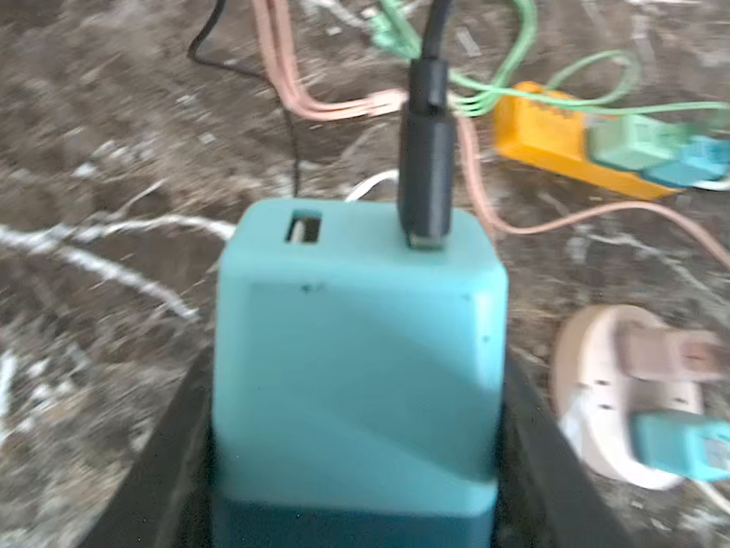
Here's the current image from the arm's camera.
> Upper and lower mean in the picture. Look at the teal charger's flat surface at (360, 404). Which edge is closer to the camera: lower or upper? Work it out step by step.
Normal (right, down, forward): [0.03, 0.41, -0.91]
Result: upper
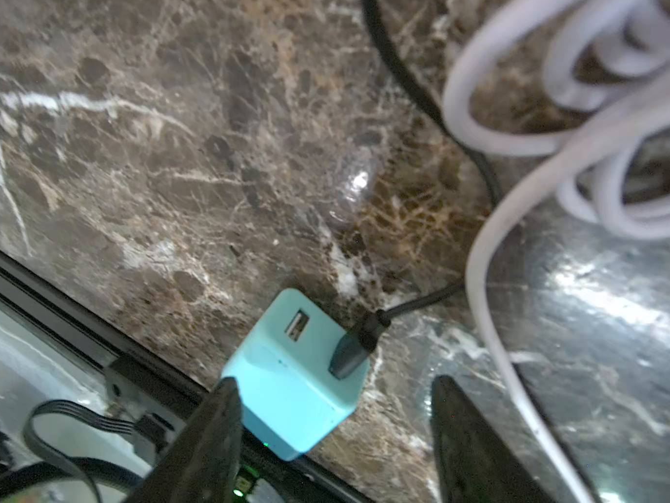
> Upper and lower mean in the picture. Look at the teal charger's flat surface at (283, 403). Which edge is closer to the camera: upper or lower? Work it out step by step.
Normal (right, down, forward): [-0.29, 0.36, -0.89]
Result: upper
